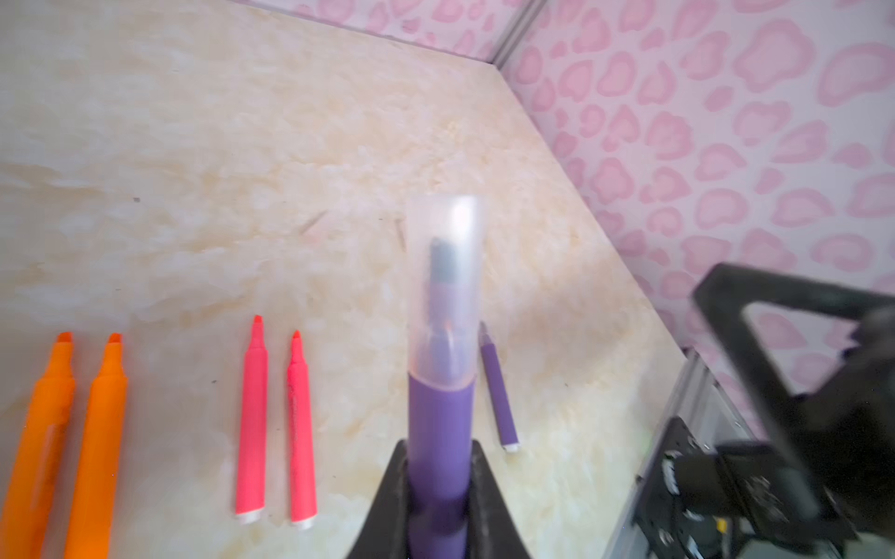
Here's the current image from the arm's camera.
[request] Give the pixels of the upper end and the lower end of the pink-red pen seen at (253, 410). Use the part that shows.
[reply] (257, 316) and (249, 523)
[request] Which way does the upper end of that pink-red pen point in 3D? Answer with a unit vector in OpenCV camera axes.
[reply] (-0.20, -0.90, 0.40)
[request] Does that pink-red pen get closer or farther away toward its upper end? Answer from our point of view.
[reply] Farther away
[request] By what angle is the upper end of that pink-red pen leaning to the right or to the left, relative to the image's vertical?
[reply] 2° right
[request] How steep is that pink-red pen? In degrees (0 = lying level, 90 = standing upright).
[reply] 0°
